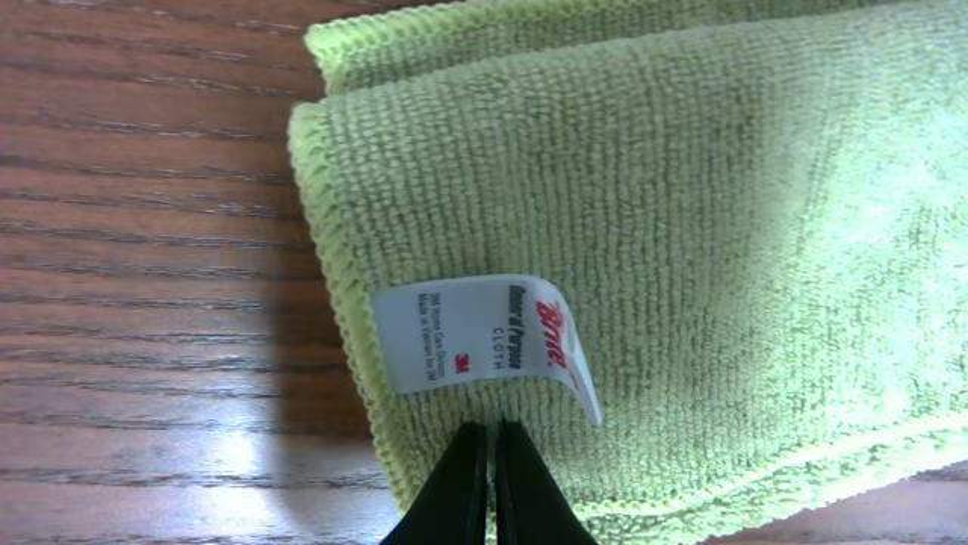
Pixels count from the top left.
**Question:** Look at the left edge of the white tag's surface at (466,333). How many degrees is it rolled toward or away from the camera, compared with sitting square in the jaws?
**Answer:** 7 deg toward.

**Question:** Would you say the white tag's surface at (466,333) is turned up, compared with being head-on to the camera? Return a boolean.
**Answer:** False

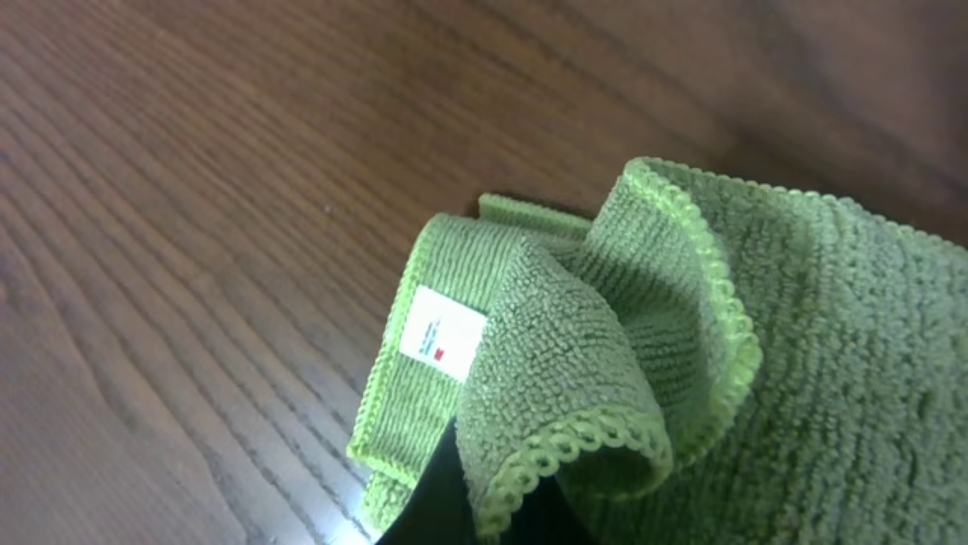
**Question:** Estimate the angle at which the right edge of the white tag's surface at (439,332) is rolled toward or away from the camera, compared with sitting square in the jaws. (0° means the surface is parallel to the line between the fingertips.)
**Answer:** 21 deg toward.

